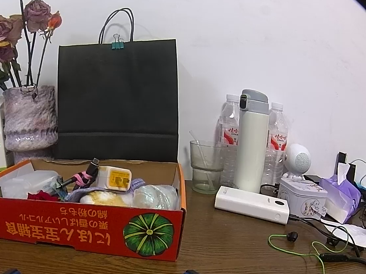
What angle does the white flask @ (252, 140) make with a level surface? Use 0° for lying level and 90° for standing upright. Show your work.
Ends: lower (246, 190); upper (254, 90)
Axis, upper to lower (right, down, forward): x=-0.04, y=0.99, z=0.14
Up: x=0.05, y=-0.99, z=-0.12
Result: 89 degrees
